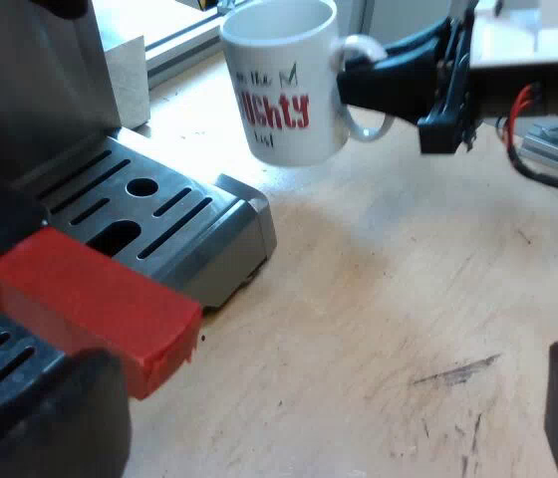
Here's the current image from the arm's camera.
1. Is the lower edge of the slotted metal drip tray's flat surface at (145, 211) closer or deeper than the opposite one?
Closer
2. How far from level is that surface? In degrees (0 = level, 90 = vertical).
0 degrees
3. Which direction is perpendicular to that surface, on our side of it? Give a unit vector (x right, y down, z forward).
(0.08, -0.73, -0.67)
